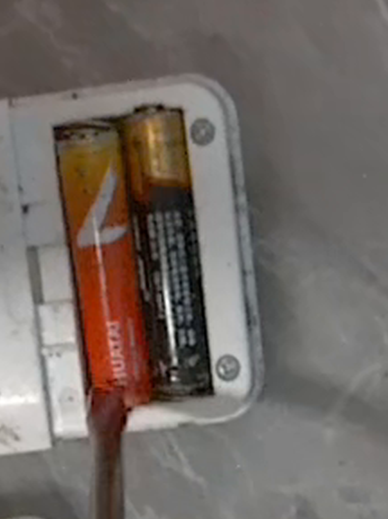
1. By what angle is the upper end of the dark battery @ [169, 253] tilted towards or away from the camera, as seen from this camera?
3° away from the camera.
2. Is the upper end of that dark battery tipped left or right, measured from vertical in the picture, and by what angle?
6° left.
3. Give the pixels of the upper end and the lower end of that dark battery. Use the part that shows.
[154, 105] and [184, 398]
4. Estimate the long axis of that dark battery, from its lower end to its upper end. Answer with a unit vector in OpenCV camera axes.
x=-0.11, y=-0.99, z=0.04
